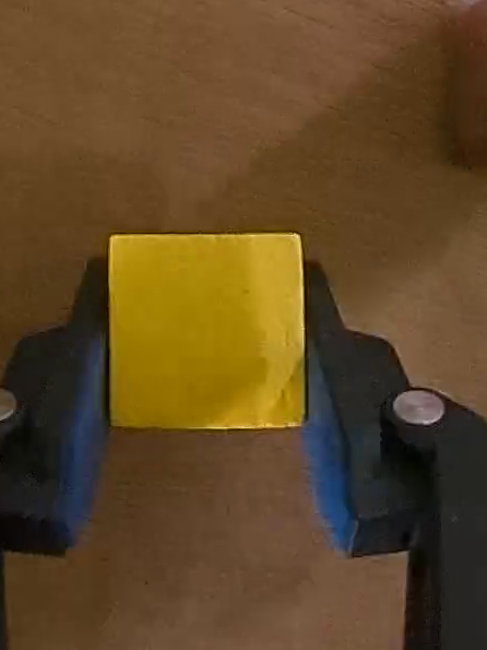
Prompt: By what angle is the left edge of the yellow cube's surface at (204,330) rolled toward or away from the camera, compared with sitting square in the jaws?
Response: 1° away from the camera

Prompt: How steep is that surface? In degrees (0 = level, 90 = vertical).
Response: 12°

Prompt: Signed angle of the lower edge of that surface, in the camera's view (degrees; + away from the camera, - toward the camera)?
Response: 2

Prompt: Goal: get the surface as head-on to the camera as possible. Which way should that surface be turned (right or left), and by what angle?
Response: Turn it 1° left

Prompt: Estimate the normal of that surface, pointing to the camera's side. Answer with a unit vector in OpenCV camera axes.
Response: (0.07, 0.03, -1.00)

